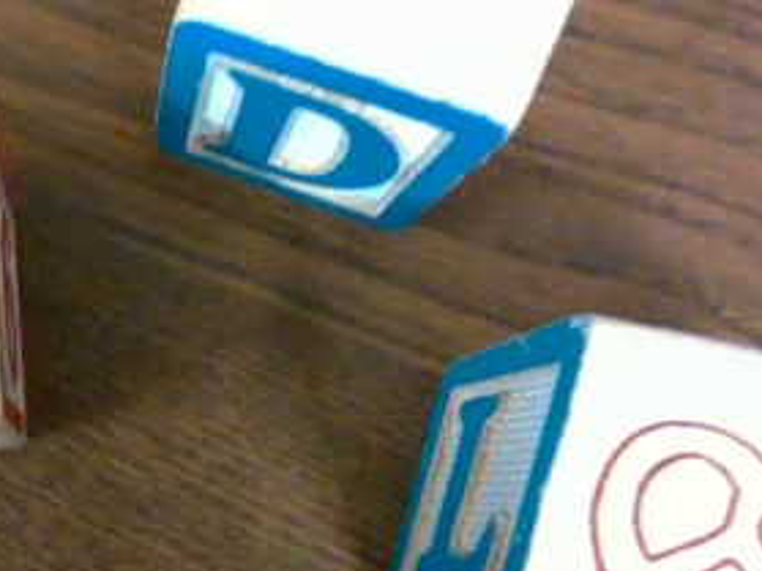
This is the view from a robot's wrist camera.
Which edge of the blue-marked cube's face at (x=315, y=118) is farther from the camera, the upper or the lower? Lower.
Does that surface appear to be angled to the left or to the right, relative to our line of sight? Left.
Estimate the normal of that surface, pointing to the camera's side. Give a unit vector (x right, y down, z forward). (-0.30, 0.88, -0.38)
